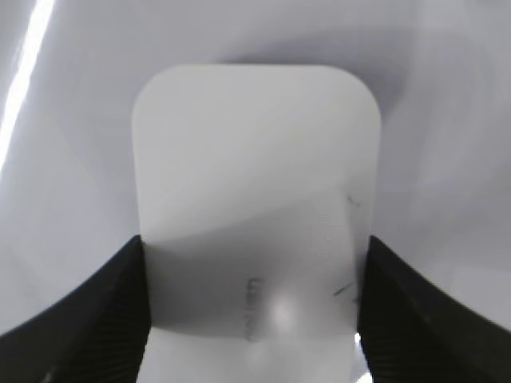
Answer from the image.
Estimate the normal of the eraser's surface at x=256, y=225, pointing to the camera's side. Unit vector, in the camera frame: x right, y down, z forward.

x=-0.03, y=0.30, z=-0.95

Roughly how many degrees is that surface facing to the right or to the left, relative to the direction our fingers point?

left by 3 deg

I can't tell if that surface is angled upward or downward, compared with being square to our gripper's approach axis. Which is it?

up

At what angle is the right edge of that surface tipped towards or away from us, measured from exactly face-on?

towards by 2 deg

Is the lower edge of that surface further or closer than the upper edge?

further

